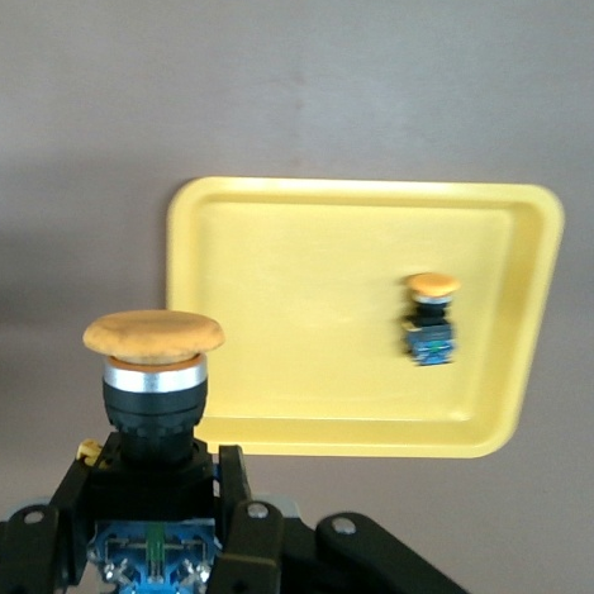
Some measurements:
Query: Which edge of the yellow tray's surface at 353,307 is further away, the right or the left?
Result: Right.
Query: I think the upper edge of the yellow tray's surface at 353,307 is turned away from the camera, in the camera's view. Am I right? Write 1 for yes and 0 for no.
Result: 0
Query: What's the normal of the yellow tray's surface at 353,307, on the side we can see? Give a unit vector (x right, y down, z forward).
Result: (0.19, 0.30, -0.93)
